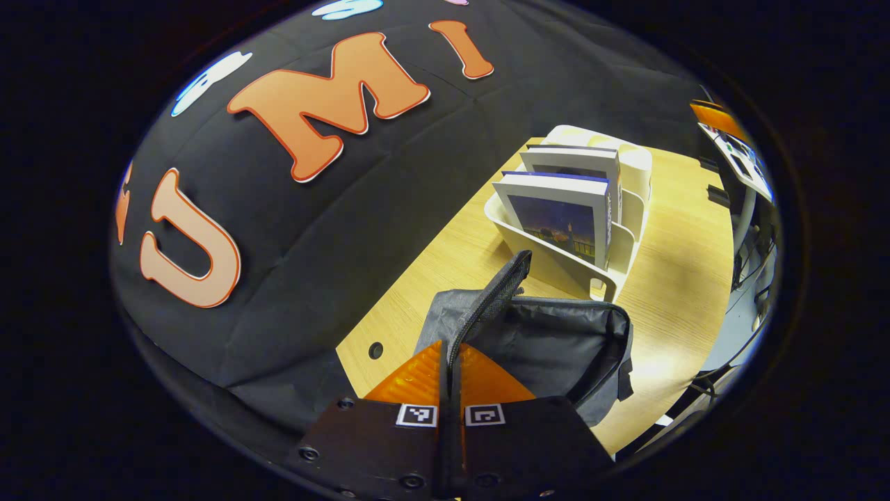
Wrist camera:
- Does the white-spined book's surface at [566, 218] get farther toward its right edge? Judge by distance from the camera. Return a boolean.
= False
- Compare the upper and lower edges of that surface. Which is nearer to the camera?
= Upper
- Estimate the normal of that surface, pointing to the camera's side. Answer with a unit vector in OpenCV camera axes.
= [-0.63, 0.73, -0.24]
